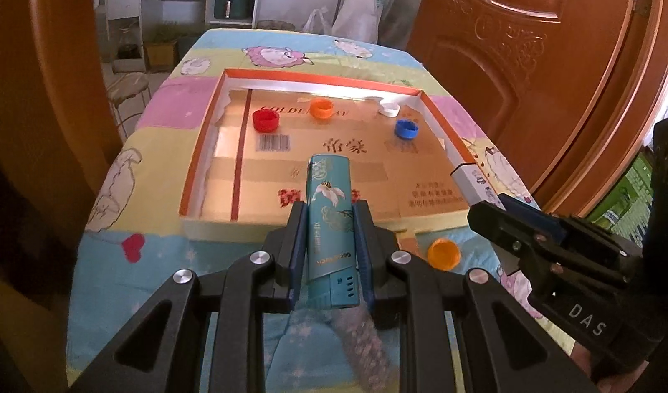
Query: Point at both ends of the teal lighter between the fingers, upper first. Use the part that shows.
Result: [327, 154] and [336, 308]
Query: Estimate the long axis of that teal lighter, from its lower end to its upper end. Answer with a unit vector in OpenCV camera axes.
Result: (-0.06, -0.89, 0.45)
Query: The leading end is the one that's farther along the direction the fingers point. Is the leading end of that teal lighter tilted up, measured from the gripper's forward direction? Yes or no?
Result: yes
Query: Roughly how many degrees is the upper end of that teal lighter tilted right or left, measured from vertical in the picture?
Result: 3° left
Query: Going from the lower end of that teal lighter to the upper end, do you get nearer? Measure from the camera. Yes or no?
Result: no
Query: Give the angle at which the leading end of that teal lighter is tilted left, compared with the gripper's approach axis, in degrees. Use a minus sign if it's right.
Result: 3
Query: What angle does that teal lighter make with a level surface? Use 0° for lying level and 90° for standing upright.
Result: 10°
